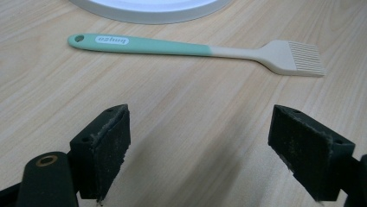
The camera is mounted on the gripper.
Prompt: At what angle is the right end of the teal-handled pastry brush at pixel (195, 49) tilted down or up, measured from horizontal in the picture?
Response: down by 5 deg

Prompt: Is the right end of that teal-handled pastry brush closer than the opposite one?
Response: no

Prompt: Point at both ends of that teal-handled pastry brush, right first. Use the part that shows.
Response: (328, 61) and (67, 39)

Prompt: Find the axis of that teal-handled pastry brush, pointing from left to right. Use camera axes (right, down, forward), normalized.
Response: (1.00, 0.06, 0.08)

